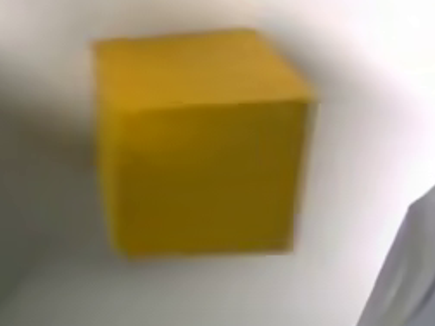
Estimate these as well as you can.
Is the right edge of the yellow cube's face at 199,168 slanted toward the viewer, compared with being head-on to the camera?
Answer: no
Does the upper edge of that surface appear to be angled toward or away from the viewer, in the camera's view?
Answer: toward the viewer
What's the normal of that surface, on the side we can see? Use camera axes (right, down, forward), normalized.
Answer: (0.24, 0.49, -0.84)
